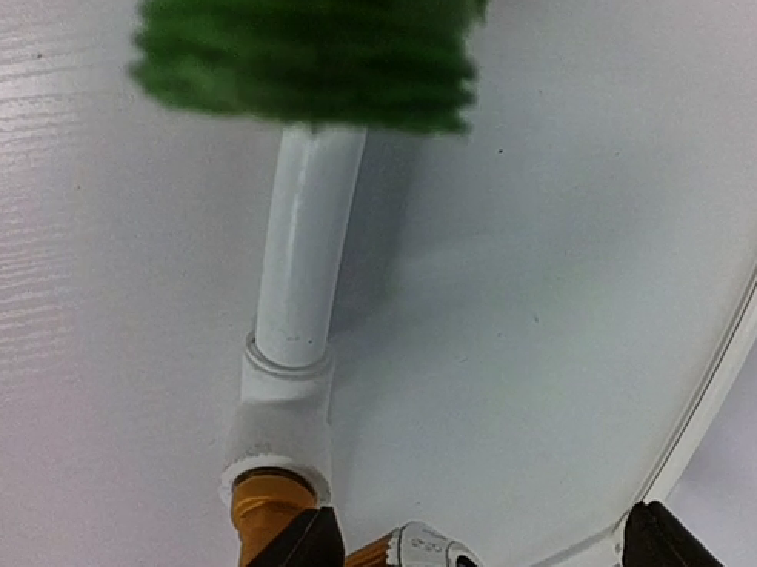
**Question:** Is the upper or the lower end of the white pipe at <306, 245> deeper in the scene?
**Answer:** Lower

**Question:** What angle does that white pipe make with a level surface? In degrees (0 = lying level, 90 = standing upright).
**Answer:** 6°

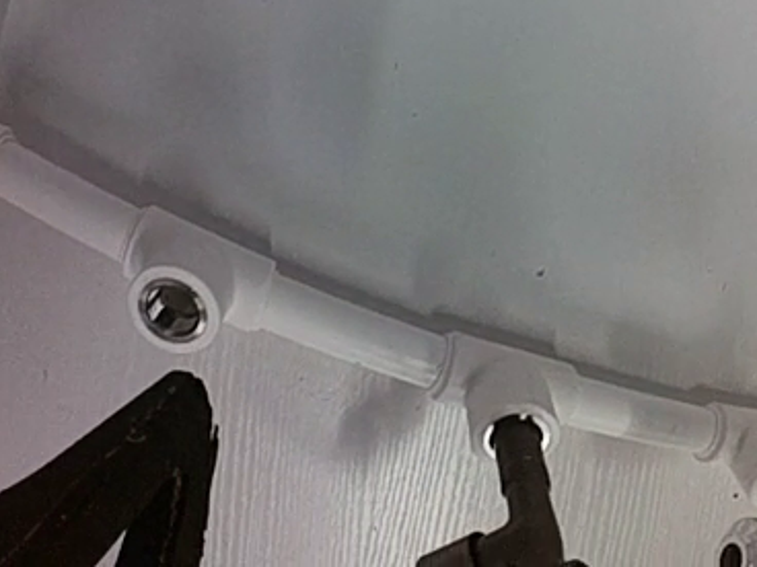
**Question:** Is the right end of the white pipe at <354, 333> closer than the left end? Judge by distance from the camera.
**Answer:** No

